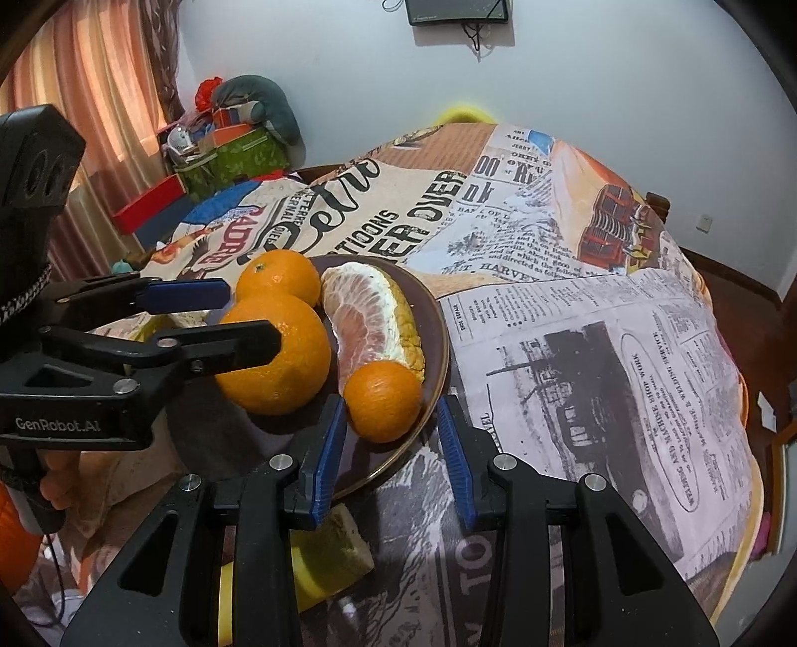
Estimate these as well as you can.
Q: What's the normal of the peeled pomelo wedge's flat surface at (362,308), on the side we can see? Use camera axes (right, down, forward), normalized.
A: (-0.58, -0.39, -0.71)
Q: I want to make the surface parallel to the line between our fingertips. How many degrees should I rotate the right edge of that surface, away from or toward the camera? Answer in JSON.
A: {"turn": "away", "degrees": 37}
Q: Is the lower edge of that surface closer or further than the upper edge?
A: closer
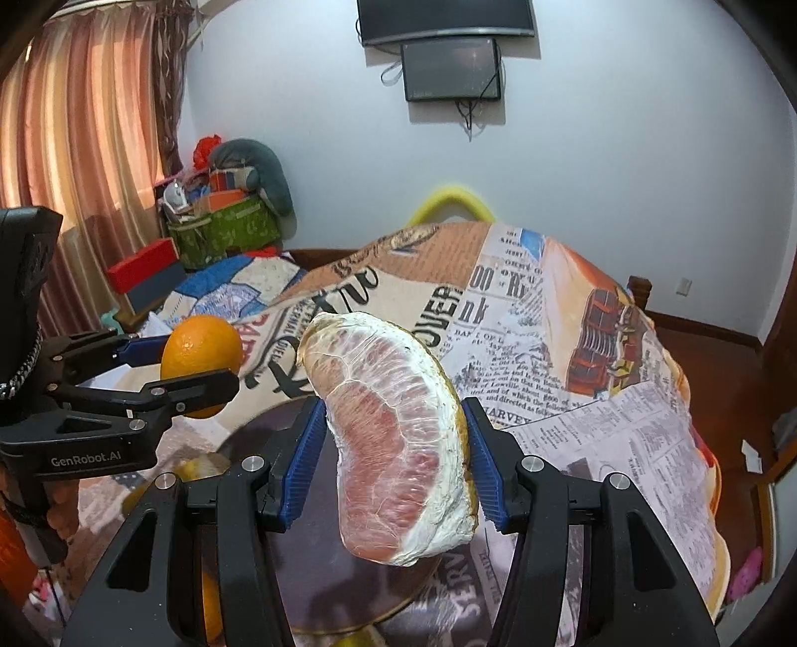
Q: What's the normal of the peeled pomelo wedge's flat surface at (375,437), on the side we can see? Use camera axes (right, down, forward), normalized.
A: (-0.41, -0.48, -0.77)
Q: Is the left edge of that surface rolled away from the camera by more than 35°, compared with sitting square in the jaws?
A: no
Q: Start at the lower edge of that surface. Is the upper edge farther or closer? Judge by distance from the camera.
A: farther
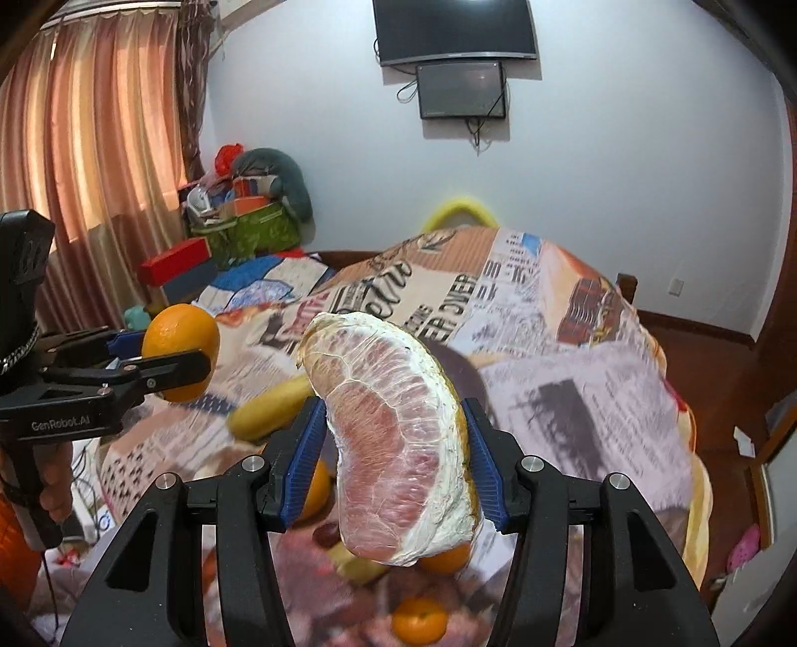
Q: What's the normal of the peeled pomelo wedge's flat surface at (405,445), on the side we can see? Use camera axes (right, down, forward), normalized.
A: (-0.28, -0.49, -0.83)
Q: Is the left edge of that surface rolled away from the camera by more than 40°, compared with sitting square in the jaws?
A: no
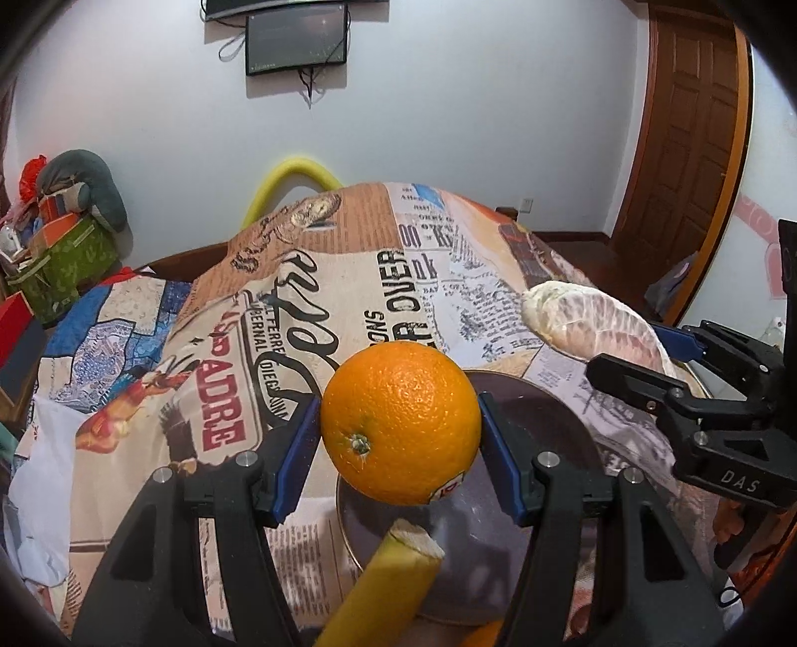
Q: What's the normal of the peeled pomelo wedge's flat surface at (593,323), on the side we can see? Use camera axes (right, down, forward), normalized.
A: (-0.02, -0.38, -0.92)
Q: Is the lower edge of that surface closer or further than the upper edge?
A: closer
